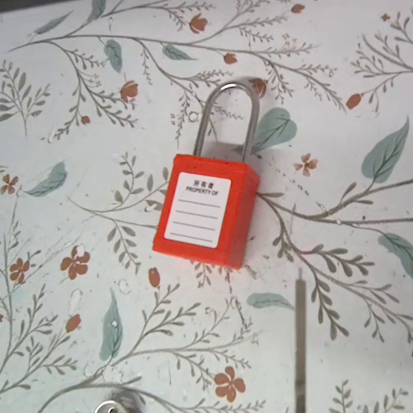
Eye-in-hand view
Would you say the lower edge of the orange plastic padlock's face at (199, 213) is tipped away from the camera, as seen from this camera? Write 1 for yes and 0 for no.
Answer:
0
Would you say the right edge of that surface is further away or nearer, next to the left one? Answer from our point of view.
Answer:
Nearer.
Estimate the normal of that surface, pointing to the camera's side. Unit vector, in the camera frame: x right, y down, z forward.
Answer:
x=-0.42, y=-0.23, z=-0.88
